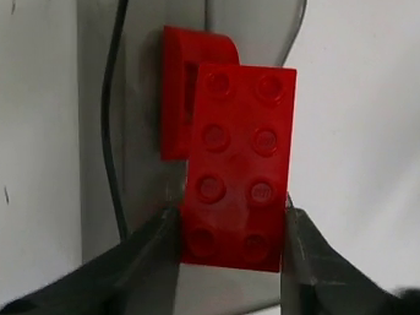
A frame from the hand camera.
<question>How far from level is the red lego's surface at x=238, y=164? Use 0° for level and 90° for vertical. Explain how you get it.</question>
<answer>Normal (right, down, forward): (-0.14, -0.18, -0.97)
Up: (0.52, 0.09, -0.85)
Result: 43 degrees</answer>
